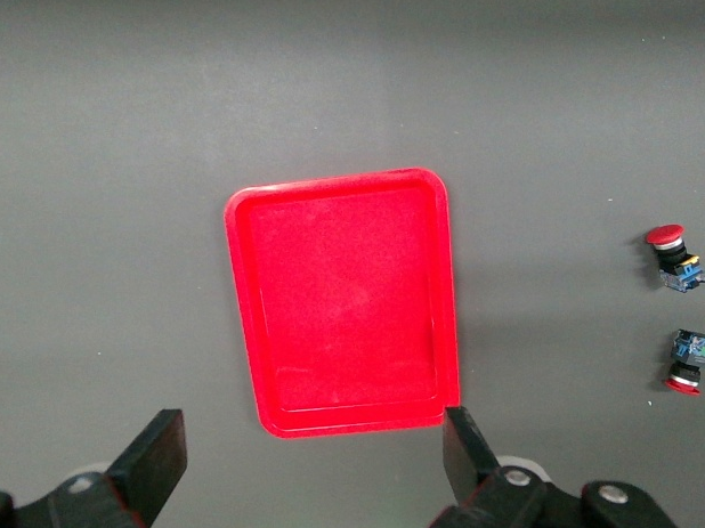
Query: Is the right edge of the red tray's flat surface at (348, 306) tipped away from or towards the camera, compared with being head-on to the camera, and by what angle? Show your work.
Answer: Normal (right, down, forward): (-0.01, 0.21, -0.98)
Result: Towards the camera by 1°.
